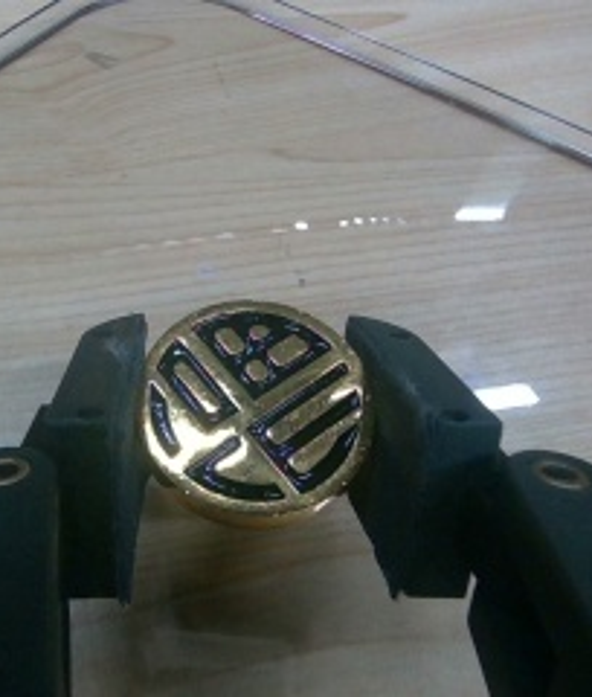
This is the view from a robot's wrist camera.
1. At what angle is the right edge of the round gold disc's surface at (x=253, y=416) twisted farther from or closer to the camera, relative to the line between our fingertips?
closer to the camera by 1°
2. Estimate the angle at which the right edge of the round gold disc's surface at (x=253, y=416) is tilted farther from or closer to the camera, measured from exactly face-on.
farther from the camera by 5°
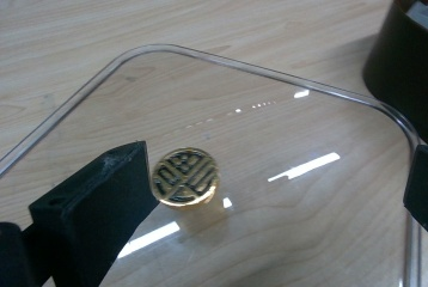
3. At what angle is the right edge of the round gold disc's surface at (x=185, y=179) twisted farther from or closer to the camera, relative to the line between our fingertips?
farther from the camera by 2°
